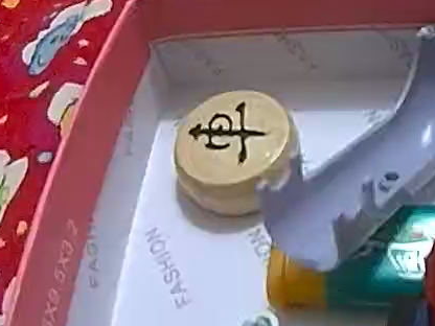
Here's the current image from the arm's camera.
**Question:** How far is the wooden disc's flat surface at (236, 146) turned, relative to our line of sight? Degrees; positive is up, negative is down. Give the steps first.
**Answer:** Normal (right, down, forward): (-0.28, -0.55, -0.79)
Result: 36

